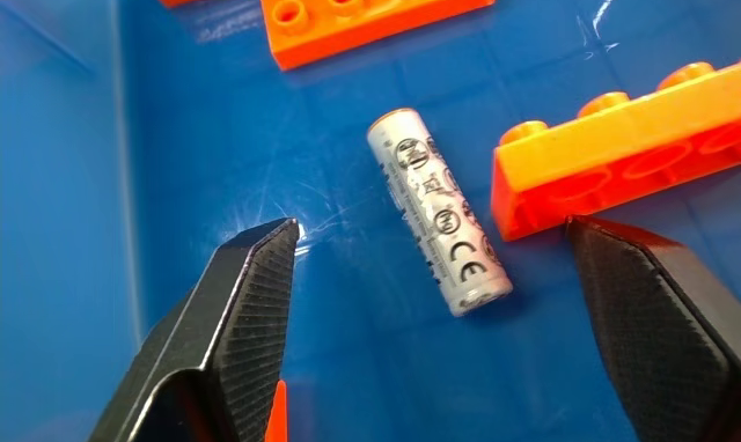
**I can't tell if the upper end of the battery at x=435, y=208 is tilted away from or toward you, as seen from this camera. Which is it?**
away

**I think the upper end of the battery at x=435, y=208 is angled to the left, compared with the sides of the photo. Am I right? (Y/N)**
Y

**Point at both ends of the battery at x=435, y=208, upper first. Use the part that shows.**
x=386, y=115 and x=485, y=304

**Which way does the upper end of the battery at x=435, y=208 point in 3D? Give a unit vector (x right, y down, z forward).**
[-0.40, -0.86, 0.32]

